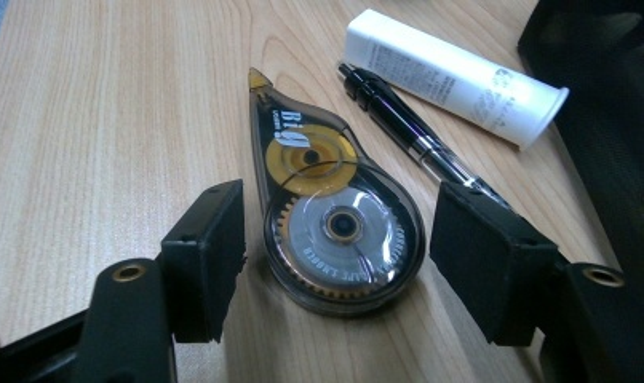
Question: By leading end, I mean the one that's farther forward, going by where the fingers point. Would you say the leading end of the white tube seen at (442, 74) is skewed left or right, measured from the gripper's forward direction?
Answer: left

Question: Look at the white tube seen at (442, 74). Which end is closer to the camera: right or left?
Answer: right

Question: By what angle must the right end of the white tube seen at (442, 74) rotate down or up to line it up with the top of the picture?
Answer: turn it up by 24 deg

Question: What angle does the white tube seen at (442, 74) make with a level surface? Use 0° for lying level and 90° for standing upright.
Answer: 3 deg

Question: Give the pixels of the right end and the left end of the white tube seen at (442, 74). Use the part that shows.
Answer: (550, 122) and (346, 32)

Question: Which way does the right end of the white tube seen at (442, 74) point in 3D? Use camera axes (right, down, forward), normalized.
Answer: x=0.81, y=0.51, z=-0.28

